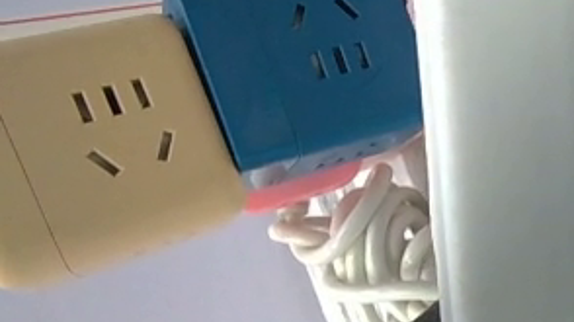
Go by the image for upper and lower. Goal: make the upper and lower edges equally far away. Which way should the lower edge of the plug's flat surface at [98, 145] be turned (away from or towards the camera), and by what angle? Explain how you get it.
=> Normal (right, down, forward): x=0.15, y=-0.17, z=-0.97
Result: turn it away from the camera by 11 deg
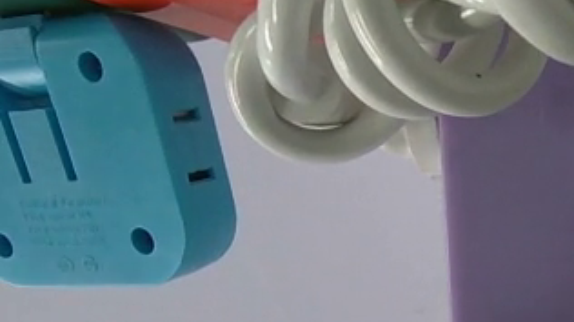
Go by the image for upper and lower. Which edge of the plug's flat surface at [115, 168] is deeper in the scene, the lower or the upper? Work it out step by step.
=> Normal (right, down, forward): x=-0.55, y=0.21, z=-0.81
Result: lower
